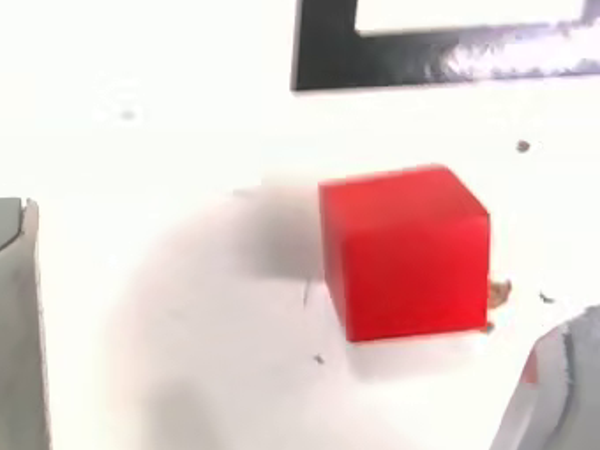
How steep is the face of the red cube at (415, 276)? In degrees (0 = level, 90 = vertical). 4 deg
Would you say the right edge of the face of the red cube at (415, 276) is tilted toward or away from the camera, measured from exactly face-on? away
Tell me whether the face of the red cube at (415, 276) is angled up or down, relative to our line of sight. down
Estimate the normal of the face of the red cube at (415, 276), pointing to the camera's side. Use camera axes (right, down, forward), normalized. x=0.10, y=0.39, z=-0.92
